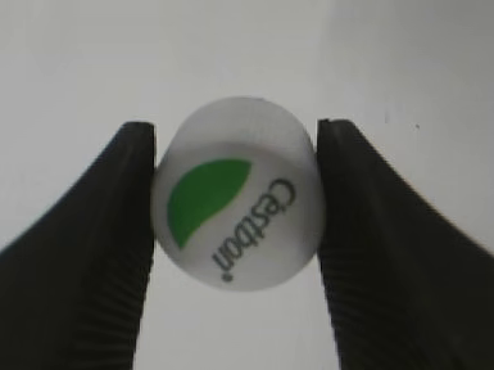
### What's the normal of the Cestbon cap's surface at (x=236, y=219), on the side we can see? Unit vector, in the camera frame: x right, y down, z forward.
(-0.04, 0.56, -0.83)

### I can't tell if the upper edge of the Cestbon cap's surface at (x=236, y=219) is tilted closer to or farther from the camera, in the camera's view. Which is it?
Closer to the camera.

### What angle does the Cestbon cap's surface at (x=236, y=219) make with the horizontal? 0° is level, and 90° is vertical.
9°.

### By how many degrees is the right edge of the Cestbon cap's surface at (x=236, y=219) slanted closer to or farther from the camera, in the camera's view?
Closer to the camera by 4°.

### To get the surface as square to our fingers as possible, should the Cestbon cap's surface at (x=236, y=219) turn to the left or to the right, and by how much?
Turn it to the right by 4°.

